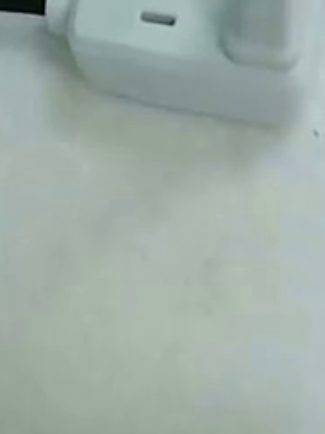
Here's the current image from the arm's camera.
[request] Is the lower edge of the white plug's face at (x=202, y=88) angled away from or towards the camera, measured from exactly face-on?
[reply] Away.
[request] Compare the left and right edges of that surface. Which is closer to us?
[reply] Right.
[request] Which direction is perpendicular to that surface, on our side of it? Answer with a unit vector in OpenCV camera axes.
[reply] (-0.25, 0.68, -0.69)
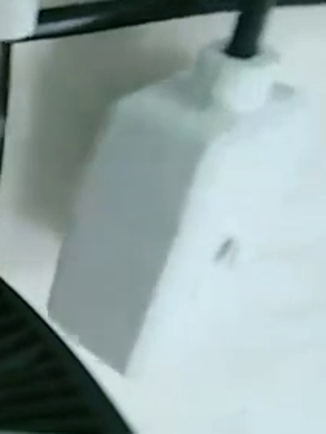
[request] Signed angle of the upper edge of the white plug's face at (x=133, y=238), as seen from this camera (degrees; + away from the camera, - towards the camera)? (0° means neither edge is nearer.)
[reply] -27
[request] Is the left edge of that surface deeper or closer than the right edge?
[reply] Deeper.
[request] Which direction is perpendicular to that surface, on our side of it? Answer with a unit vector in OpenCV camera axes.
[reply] (-0.28, 0.40, -0.87)
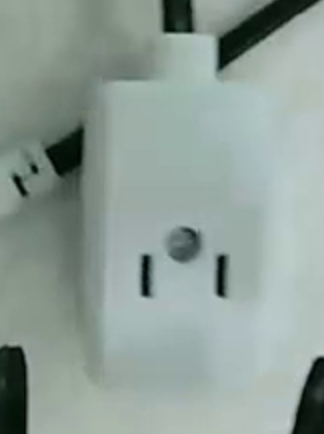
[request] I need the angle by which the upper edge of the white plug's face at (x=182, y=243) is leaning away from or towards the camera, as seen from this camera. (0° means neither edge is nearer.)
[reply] 4° towards.
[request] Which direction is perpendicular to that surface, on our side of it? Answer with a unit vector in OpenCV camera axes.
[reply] (0.08, 0.04, -1.00)
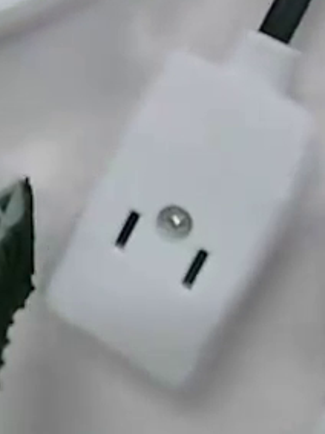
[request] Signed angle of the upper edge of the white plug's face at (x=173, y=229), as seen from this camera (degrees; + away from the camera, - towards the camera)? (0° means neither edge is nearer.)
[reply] -13
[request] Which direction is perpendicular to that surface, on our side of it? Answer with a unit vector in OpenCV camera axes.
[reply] (-0.15, 0.21, -0.97)
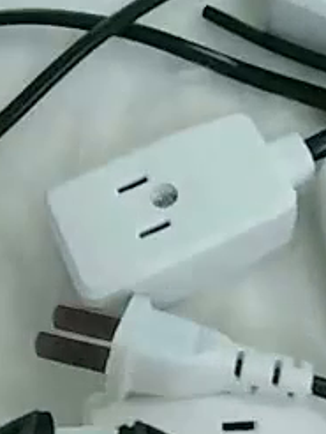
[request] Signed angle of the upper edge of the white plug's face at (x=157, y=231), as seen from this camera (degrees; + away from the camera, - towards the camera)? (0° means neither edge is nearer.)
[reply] 23
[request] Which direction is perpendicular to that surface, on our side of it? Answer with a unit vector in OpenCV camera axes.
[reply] (-0.07, -0.41, -0.91)
